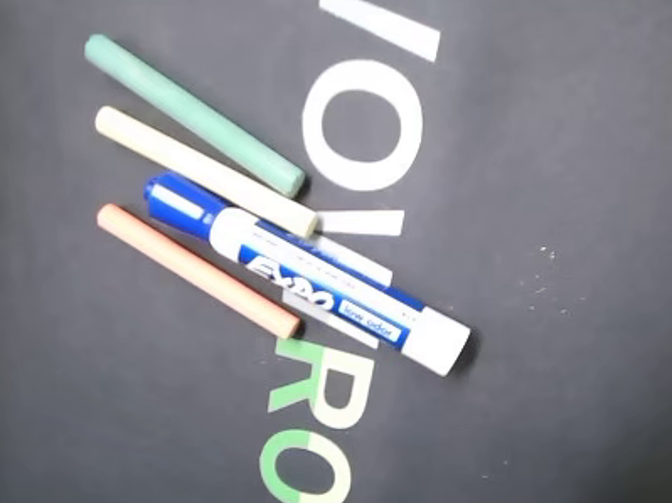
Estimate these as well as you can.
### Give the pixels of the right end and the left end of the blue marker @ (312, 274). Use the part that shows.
(459, 354) and (147, 184)

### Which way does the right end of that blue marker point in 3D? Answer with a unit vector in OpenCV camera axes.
[0.86, 0.45, -0.22]

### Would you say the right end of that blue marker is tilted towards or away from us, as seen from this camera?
towards

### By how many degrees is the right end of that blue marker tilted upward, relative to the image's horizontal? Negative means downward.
-29

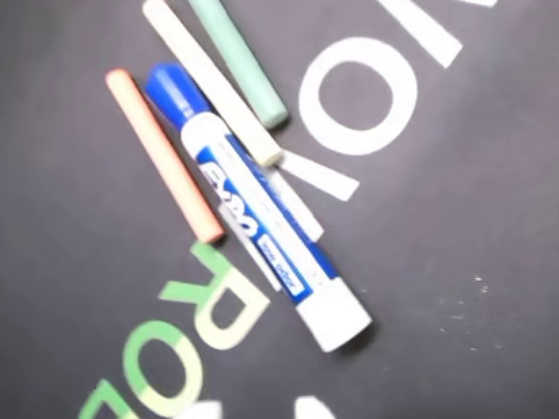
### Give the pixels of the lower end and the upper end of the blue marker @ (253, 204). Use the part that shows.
(351, 339) and (154, 68)

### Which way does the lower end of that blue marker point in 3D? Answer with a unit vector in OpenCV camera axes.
[0.58, 0.78, -0.24]

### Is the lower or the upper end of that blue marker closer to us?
lower

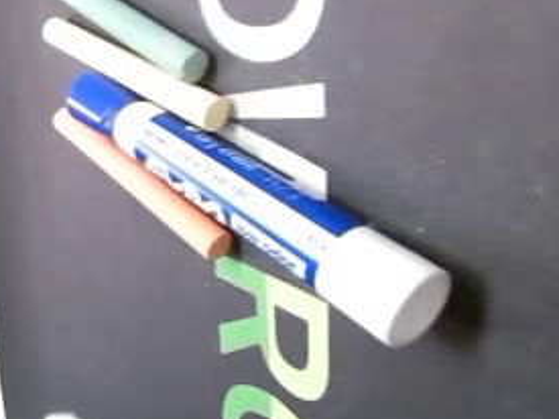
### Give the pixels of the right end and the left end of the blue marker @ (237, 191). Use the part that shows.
(433, 321) and (74, 84)

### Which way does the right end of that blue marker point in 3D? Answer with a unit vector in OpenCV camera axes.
[0.70, 0.48, -0.53]

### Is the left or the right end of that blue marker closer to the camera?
right

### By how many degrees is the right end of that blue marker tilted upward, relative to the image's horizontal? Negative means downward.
-34

